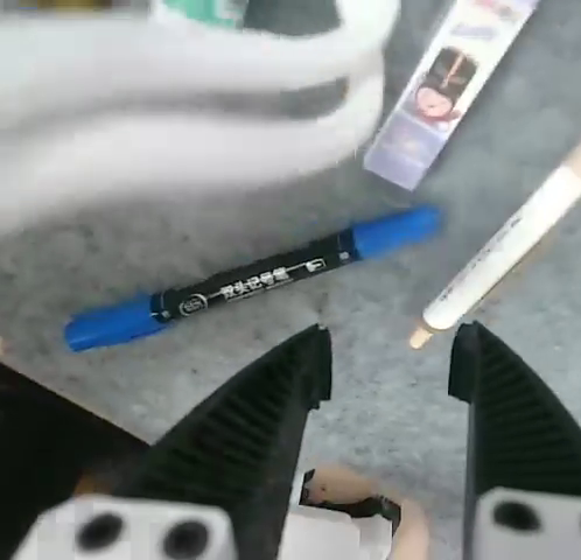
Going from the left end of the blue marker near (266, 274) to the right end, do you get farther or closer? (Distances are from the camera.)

Closer

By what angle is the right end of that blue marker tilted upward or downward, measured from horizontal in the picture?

19° up

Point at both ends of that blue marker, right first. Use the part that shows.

(441, 214) and (65, 342)

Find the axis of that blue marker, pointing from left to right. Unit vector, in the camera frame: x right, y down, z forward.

(0.86, -0.29, -0.42)

